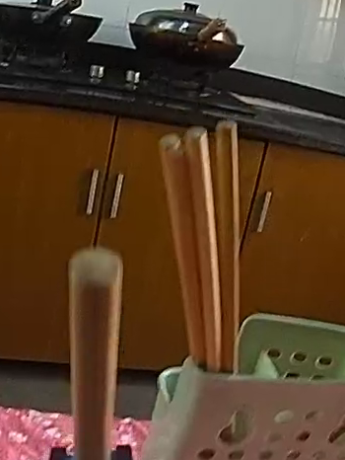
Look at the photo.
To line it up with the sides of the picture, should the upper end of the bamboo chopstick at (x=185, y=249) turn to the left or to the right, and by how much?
turn it to the right by 7 degrees

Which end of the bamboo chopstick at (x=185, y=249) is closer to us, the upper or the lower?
the upper end

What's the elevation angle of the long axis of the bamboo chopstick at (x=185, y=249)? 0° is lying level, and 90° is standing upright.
62 degrees

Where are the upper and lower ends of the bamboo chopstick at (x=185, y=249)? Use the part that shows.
(x=170, y=134) and (x=198, y=366)

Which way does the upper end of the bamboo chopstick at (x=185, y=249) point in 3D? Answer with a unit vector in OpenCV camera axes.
x=-0.11, y=-0.79, z=-0.61

